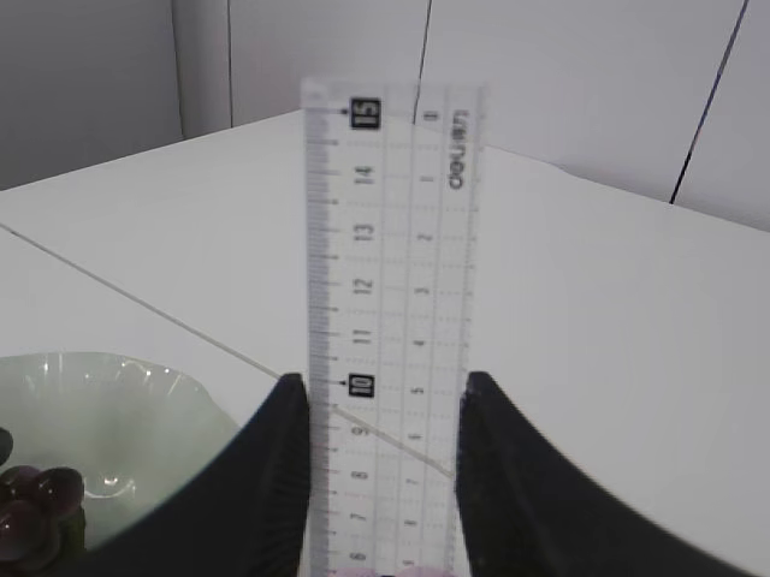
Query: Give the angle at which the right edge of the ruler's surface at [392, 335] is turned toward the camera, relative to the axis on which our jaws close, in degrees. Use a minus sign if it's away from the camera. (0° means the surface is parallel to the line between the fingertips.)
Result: 4
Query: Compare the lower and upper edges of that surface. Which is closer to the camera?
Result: Upper
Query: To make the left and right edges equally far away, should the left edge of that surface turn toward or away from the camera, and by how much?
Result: Turn it 2° toward the camera
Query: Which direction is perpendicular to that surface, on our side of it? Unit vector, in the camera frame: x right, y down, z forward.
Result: x=-0.04, y=0.33, z=-0.94
